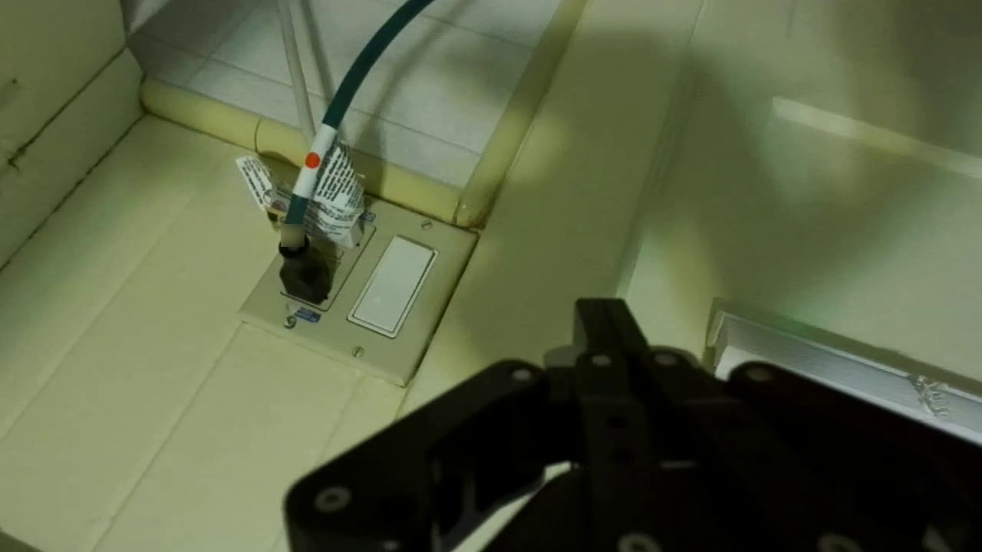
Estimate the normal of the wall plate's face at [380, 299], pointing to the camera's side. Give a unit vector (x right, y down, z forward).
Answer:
[0.06, -0.45, -0.89]
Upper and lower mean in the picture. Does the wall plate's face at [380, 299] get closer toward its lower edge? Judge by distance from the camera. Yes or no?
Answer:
yes
